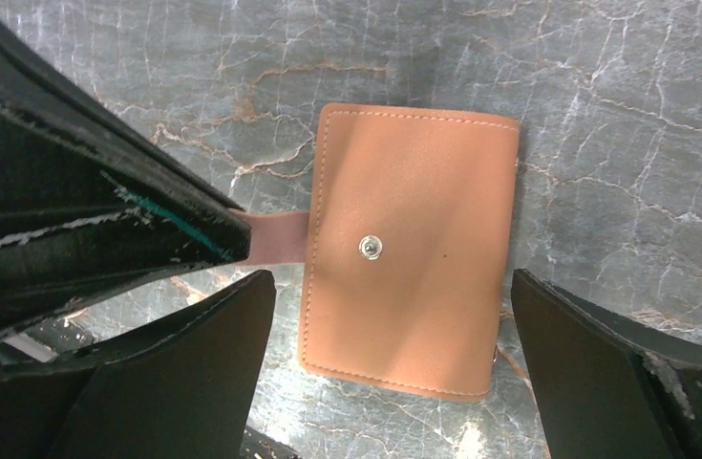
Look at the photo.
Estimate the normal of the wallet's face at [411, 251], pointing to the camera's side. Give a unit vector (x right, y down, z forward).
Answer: (-0.28, 0.04, -0.96)
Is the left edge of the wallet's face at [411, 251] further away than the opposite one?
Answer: Yep
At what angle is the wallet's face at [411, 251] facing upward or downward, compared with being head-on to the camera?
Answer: 6° down
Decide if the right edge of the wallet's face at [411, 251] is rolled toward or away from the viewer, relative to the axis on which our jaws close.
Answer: Toward
